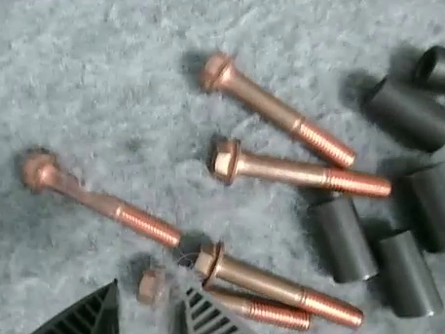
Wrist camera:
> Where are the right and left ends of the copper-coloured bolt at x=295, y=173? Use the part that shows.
x=390, y=190 and x=211, y=158
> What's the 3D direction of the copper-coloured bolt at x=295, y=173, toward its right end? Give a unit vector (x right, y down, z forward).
[0.97, 0.19, 0.15]
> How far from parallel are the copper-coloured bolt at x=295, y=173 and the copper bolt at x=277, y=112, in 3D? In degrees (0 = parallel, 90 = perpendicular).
24°
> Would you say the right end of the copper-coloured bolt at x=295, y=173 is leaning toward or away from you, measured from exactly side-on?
away from me
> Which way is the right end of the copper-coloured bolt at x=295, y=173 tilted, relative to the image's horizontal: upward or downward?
downward
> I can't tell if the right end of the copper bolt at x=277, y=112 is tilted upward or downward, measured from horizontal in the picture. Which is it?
downward
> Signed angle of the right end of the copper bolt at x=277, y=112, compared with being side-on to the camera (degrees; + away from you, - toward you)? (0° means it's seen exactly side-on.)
5
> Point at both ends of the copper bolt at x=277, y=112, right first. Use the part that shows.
x=353, y=163 and x=205, y=63
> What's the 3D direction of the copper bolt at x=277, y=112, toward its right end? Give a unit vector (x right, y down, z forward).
[0.82, 0.57, 0.07]
